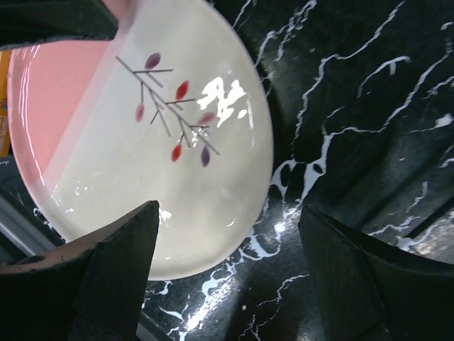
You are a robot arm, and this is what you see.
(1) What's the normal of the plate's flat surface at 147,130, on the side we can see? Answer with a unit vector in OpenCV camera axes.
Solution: [-0.33, 0.26, -0.91]
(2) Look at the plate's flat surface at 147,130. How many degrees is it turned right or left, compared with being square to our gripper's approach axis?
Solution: 22° left
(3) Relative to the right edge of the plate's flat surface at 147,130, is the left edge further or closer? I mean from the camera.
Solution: Further
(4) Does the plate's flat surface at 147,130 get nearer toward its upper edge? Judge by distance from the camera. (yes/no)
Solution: Yes
